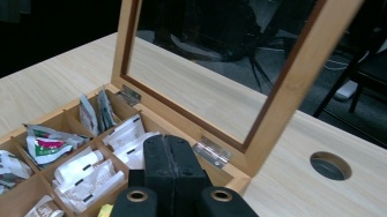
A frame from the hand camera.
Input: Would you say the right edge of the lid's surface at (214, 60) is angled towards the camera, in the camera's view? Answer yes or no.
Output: yes
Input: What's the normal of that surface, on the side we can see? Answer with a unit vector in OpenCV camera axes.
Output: [-0.58, 0.19, -0.79]
